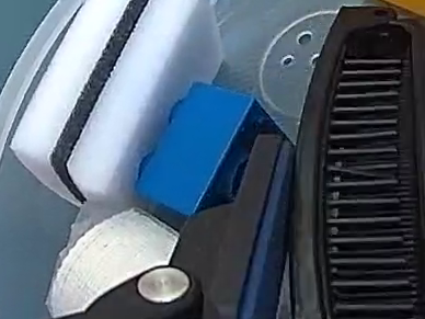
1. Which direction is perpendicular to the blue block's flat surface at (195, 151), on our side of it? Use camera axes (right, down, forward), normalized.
[-0.36, -0.36, -0.86]
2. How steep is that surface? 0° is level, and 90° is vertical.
10°
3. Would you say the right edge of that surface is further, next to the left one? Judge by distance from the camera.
no
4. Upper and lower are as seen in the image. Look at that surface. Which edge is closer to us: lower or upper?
the lower edge
